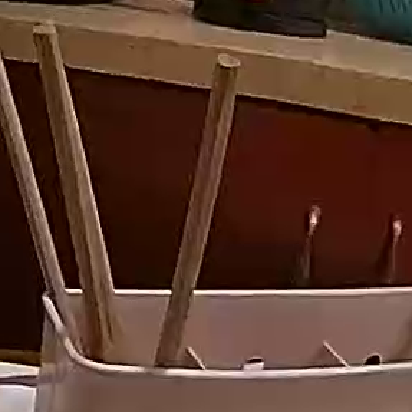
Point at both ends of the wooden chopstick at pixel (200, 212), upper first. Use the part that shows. (231, 56) and (162, 368)
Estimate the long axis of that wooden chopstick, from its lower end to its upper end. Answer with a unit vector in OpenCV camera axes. [0.18, -0.83, -0.53]
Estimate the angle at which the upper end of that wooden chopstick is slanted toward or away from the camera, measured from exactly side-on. 34 deg toward.
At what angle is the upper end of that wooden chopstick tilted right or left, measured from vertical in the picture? 12 deg right.
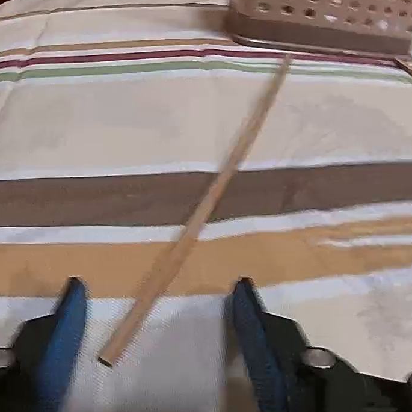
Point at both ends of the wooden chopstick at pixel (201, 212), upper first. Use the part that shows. (292, 57) and (105, 364)
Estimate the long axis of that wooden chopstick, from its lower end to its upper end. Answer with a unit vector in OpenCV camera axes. [0.40, -0.66, 0.63]
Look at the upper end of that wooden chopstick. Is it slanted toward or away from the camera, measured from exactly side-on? Away.
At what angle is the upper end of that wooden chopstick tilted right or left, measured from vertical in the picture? 31 deg right.
